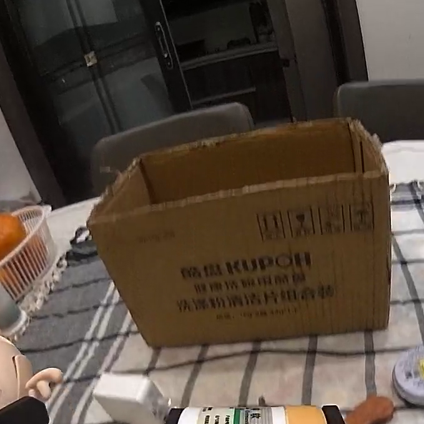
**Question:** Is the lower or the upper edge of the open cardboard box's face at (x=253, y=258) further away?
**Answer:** the lower edge

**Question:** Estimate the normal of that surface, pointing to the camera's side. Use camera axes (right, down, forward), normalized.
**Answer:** (-0.17, 0.52, -0.84)

